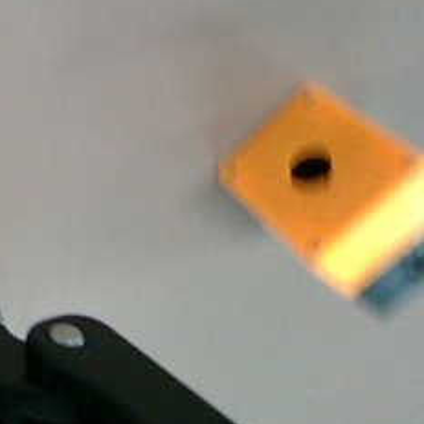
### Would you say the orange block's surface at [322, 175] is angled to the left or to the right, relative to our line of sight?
to the left

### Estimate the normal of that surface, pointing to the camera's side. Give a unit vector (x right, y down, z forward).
(-0.50, -0.38, -0.78)

